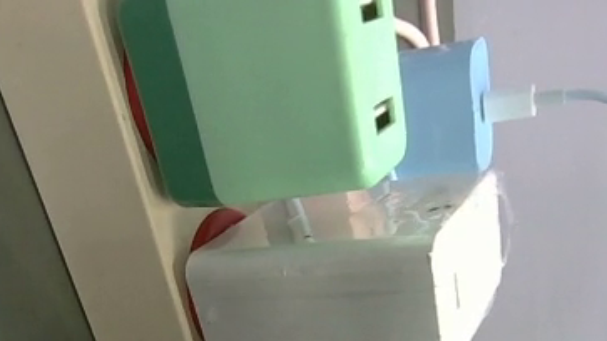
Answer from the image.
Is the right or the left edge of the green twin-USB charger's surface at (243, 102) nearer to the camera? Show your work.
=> Normal (right, down, forward): x=-0.37, y=0.24, z=-0.90
Result: the right edge
